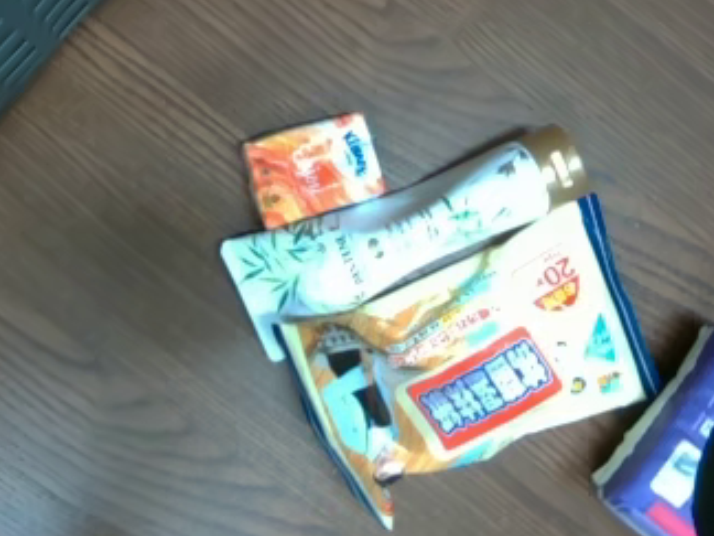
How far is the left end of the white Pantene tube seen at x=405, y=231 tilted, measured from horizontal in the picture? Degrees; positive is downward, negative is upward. 23
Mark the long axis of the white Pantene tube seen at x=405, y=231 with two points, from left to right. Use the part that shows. x=240, y=301 and x=578, y=158
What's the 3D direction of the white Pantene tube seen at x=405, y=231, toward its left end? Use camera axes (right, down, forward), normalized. [-0.92, 0.39, 0.02]
